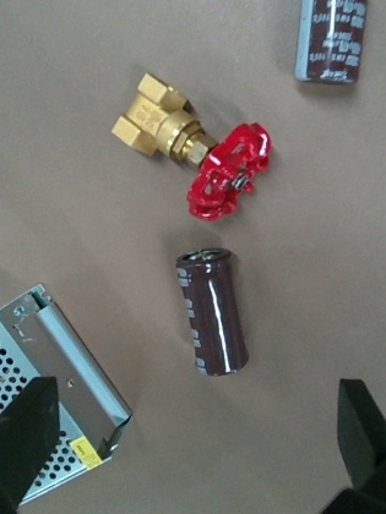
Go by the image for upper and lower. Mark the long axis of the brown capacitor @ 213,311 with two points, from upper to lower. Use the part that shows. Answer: 201,250 and 225,374
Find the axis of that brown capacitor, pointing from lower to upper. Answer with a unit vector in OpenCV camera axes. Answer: x=-0.19, y=-0.96, z=-0.20
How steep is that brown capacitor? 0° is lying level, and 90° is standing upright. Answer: 1 degree.
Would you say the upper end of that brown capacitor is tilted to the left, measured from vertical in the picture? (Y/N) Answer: Y
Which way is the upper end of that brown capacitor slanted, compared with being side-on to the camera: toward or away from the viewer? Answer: Toward.
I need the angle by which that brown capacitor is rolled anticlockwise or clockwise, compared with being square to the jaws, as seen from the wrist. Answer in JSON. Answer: {"direction": "anticlockwise", "degrees": 9}
